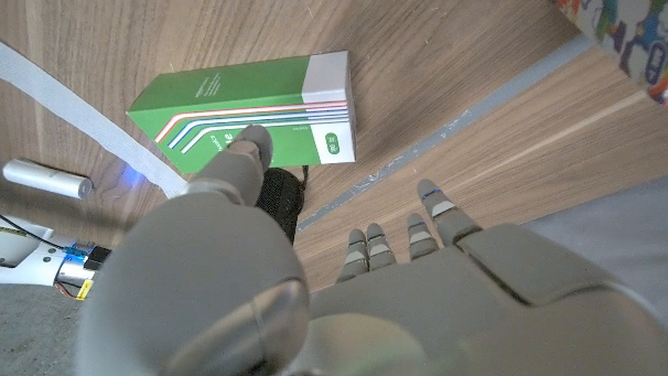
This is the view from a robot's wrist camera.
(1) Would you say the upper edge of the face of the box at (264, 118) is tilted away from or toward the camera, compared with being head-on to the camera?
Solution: toward
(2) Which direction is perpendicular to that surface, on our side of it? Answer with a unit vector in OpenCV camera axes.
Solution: x=-0.06, y=0.78, z=-0.63
